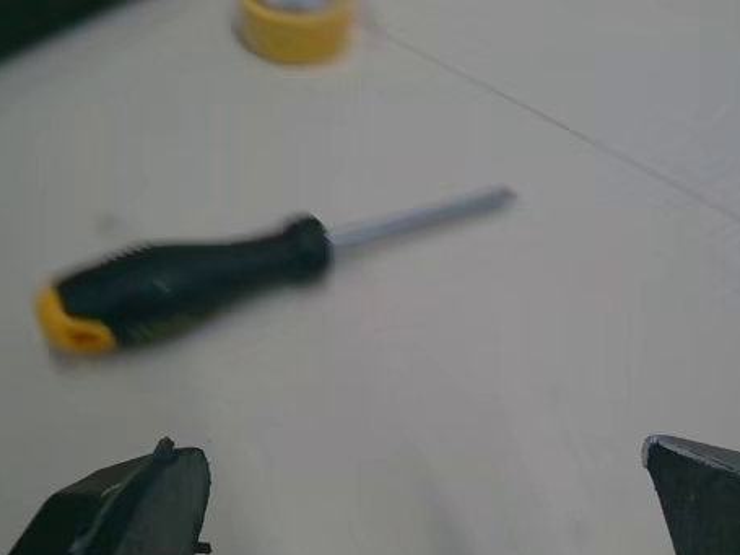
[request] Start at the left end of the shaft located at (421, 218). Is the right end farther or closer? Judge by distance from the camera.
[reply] farther
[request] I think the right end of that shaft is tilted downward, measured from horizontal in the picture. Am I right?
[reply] nope
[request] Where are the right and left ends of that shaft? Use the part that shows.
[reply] (513, 195) and (331, 242)
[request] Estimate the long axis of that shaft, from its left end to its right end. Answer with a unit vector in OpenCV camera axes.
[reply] x=0.91, y=-0.26, z=0.31
